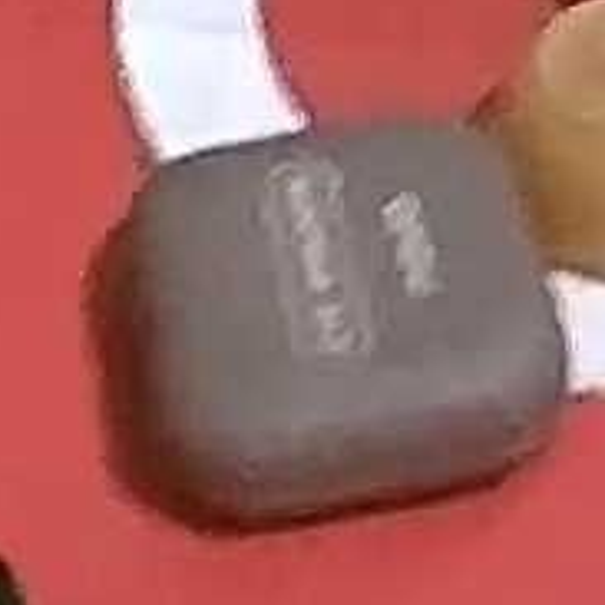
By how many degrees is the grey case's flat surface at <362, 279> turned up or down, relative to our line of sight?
Up by 39°

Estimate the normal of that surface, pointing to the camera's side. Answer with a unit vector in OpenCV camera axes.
x=-0.02, y=-0.62, z=-0.79

